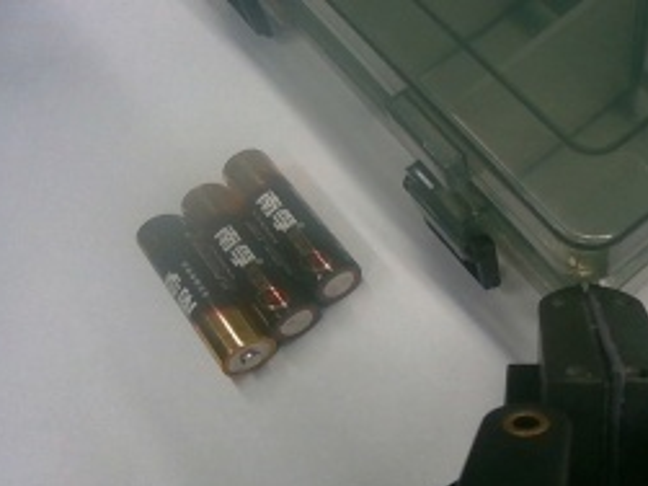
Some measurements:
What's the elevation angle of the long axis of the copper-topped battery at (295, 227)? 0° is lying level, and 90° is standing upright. 2 degrees
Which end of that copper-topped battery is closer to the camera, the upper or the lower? lower
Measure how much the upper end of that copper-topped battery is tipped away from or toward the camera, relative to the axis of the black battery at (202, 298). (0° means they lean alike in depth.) 0 degrees
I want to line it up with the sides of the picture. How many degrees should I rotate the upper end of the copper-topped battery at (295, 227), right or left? turn it right by 39 degrees
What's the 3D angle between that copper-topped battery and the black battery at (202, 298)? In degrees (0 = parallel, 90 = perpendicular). 2 degrees
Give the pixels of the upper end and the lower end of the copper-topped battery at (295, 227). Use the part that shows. (235, 154) and (348, 292)
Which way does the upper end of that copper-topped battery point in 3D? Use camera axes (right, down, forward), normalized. x=-0.51, y=-0.66, z=0.55
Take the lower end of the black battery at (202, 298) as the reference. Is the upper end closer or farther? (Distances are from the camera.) farther
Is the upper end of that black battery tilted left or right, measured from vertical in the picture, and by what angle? left by 37 degrees
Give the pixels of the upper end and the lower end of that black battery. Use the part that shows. (144, 222) and (256, 367)
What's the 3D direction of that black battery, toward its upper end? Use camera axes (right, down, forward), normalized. x=-0.53, y=-0.64, z=0.55
